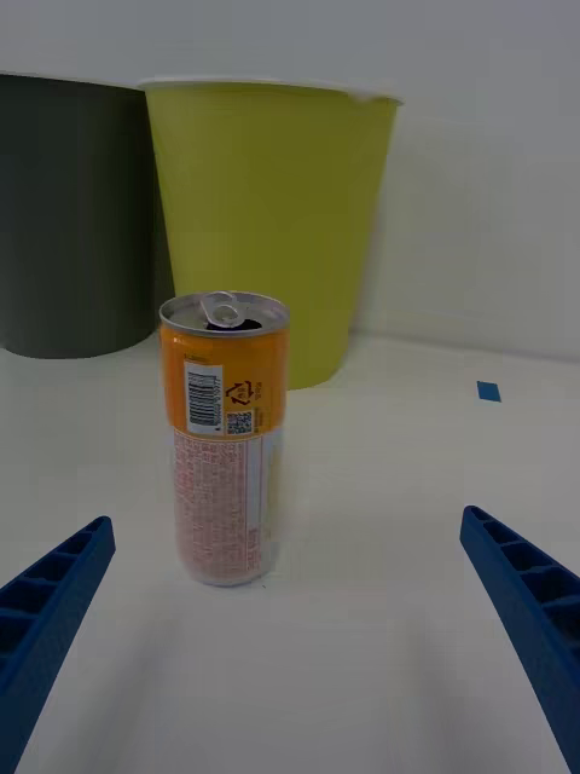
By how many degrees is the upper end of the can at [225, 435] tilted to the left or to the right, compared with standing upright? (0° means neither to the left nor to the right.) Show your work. Ends: upper [219, 292]; lower [231, 584]
Axis, lower to upper (right, down, forward): [0.03, -0.89, -0.45]
Up: [0.06, -0.89, -0.45]
Result: 2° left.
